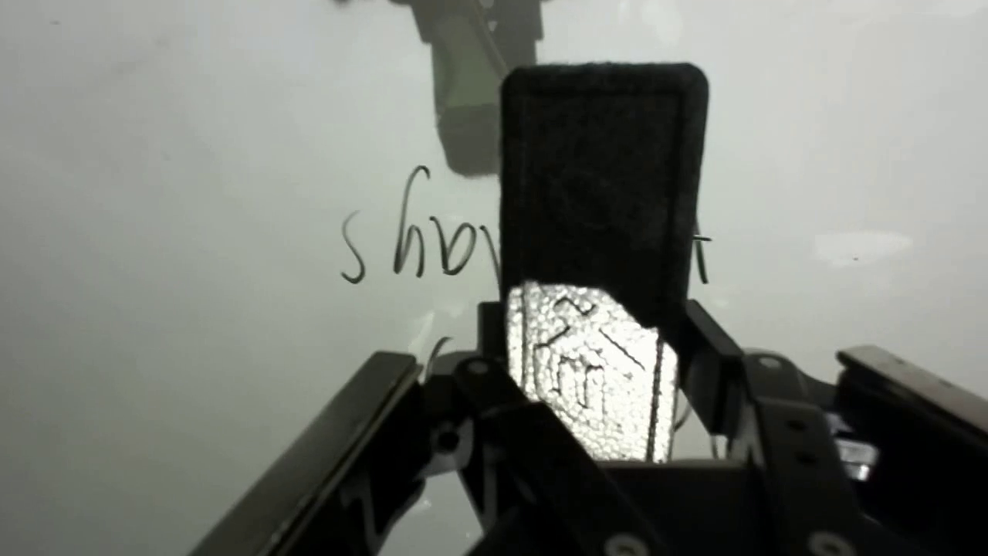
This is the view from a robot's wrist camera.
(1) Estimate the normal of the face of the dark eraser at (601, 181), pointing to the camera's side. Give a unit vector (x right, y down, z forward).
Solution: [-0.09, 0.19, -0.98]
